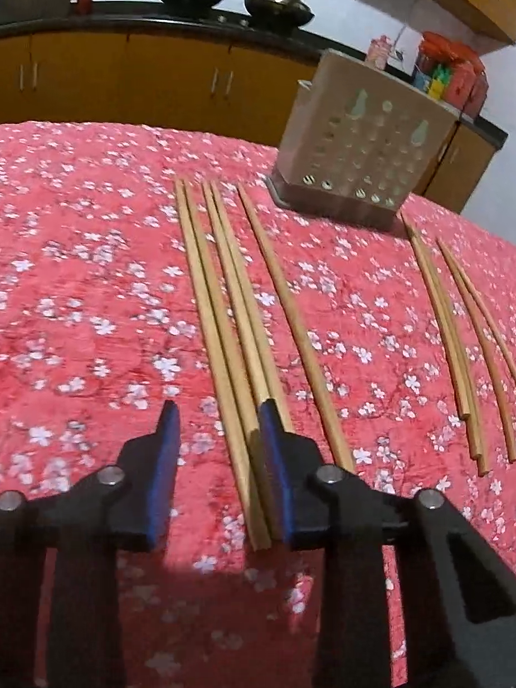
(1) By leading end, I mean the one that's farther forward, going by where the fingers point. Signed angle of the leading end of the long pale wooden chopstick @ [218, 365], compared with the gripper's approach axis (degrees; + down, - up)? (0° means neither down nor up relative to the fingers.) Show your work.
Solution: Ends: upper [177, 179]; lower [262, 549]
Axis, lower to upper (right, down, forward): [-0.26, -0.81, 0.53]
Fingers: [-0.12, -0.31, 0.94]
Result: -38
